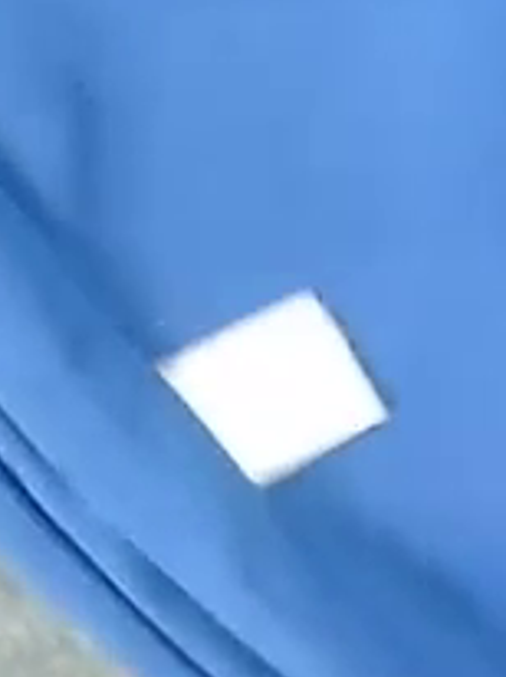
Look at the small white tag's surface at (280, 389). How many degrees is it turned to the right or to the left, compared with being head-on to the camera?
Left by 10 degrees
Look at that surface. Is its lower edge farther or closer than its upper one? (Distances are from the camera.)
Farther
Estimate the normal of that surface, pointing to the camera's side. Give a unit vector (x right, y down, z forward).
x=-0.18, y=0.18, z=-0.97
